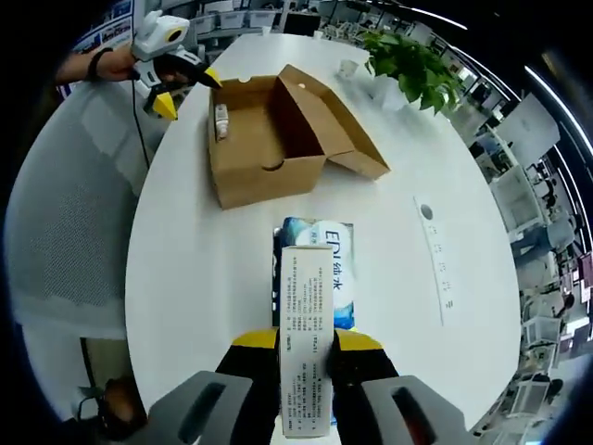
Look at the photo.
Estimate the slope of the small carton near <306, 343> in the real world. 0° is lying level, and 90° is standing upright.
1 degree.
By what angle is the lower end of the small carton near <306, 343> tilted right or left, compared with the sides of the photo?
1 degree right.
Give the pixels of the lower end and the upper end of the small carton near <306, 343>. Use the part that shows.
<307, 437> and <304, 245>
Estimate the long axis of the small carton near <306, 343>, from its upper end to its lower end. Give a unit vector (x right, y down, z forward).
[0.00, 0.92, -0.40]
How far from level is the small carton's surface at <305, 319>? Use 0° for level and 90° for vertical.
10 degrees.
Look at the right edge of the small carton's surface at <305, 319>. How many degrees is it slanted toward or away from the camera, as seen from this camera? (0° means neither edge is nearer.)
2 degrees away from the camera.
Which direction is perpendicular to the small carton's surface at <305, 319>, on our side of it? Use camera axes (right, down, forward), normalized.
[0.00, -0.41, -0.91]
